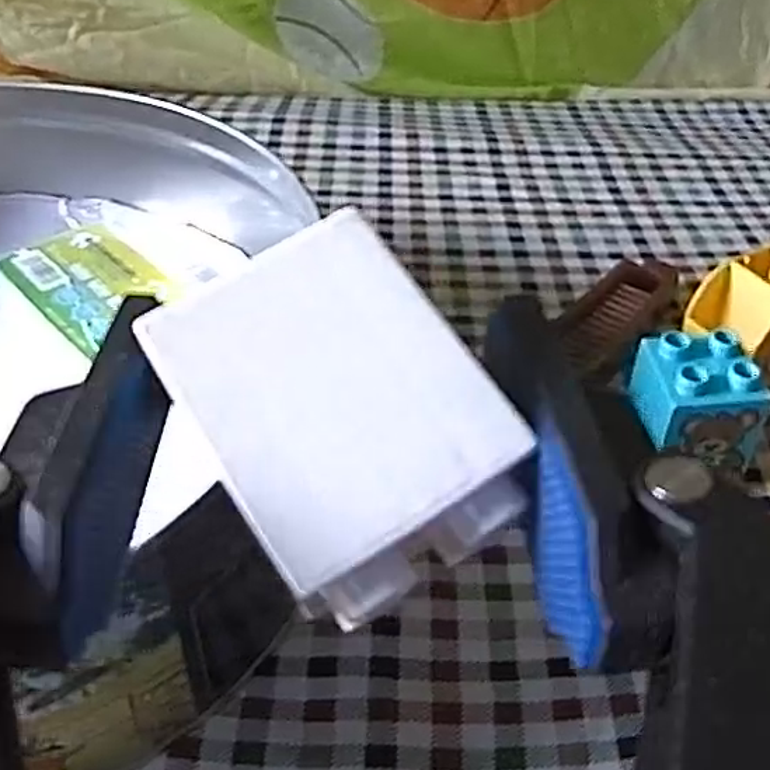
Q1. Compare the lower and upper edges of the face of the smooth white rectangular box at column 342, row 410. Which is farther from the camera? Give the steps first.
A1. Normal (right, down, forward): (0.07, -0.34, -0.94)
Result: the upper edge

